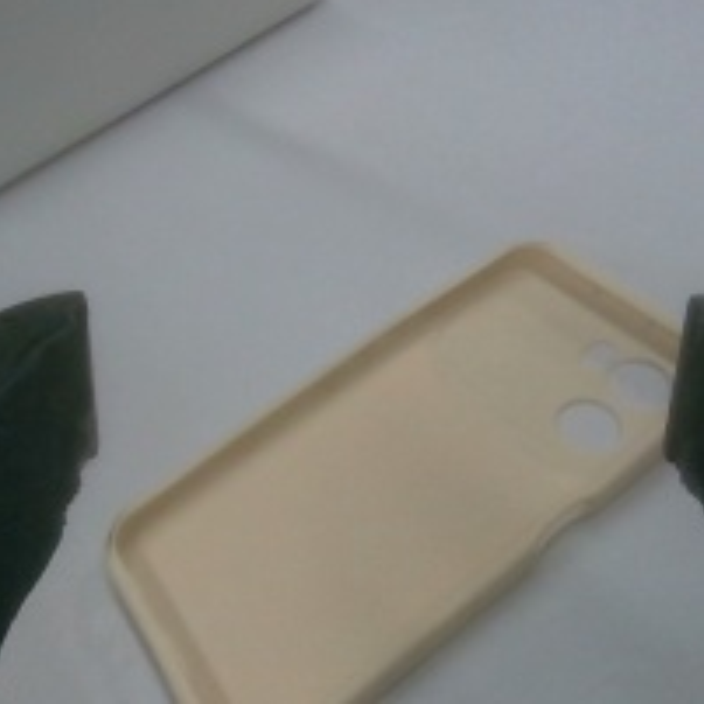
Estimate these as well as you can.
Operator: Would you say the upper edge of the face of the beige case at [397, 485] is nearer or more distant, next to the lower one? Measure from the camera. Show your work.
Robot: Normal (right, down, forward): (-0.17, -0.62, -0.77)
Result: more distant
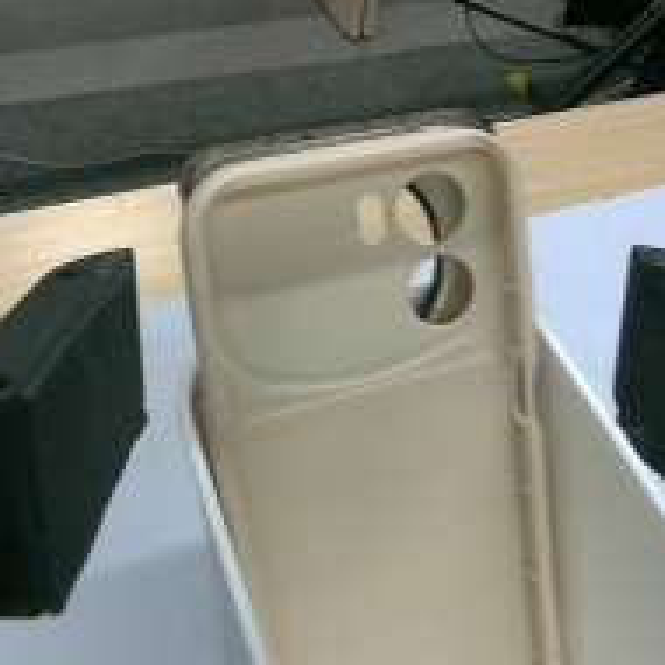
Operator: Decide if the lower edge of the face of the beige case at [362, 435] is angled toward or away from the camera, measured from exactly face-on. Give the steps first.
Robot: Normal (right, down, forward): (0.33, 0.22, -0.92)
Result: away
